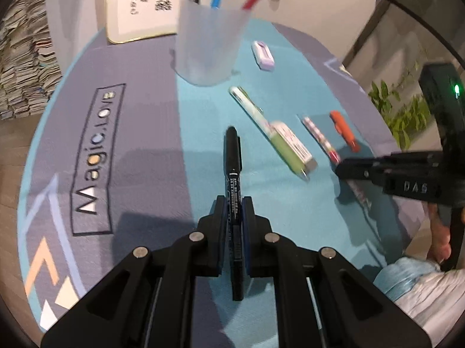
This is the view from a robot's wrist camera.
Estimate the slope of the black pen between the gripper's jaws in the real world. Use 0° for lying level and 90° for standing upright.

3°.

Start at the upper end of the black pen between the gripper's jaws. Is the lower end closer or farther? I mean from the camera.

Closer.

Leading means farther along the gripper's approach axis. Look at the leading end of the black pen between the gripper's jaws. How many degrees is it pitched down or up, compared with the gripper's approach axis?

41° up.

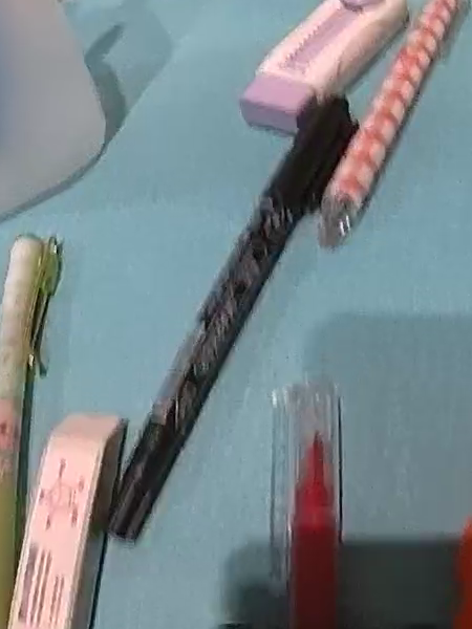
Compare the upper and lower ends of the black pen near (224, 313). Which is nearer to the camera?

Lower.

